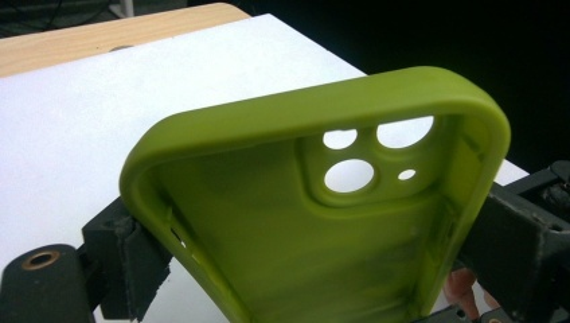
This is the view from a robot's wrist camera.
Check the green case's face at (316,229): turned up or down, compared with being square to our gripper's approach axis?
down

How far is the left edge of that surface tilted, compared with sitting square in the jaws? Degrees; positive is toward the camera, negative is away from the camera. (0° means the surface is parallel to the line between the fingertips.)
6

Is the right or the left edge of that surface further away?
right

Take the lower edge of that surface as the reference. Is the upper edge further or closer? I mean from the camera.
closer

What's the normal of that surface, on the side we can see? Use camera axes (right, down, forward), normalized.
[0.10, 0.55, -0.83]

